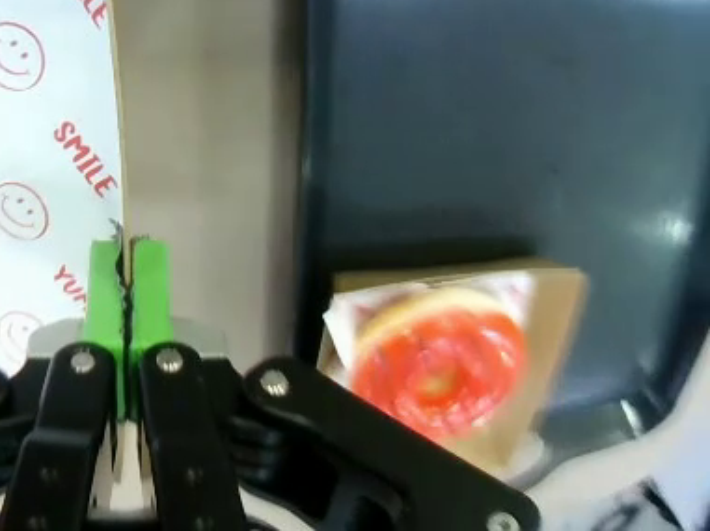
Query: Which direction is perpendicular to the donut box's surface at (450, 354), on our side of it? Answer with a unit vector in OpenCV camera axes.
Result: [0.29, 0.43, -0.86]
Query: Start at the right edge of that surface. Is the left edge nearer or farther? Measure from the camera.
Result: Nearer
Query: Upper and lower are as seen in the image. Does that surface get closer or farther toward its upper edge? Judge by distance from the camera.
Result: Closer
